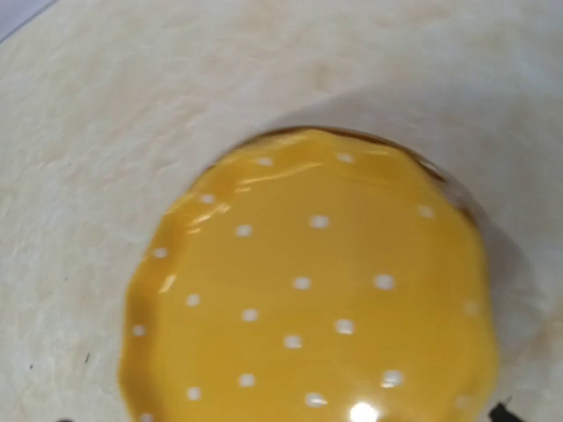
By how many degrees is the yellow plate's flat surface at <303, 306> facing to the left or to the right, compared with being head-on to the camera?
Left by 27 degrees.
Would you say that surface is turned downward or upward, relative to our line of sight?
Up.
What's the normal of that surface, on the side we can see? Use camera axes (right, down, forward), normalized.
x=-0.48, y=-0.33, z=-0.81
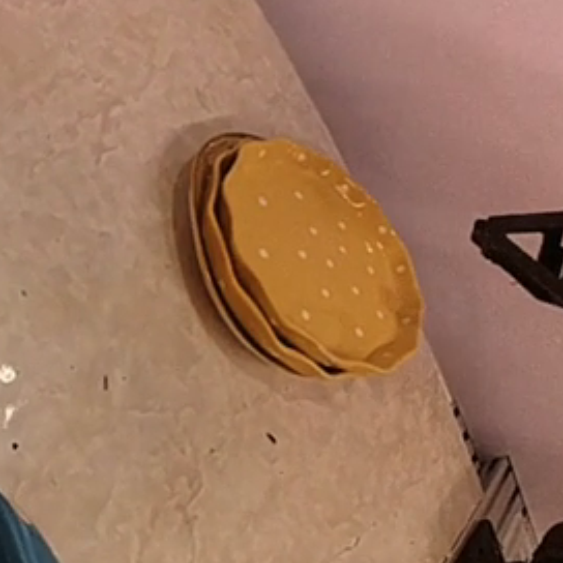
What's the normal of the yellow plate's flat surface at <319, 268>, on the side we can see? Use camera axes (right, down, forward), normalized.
x=0.65, y=-0.46, z=-0.61
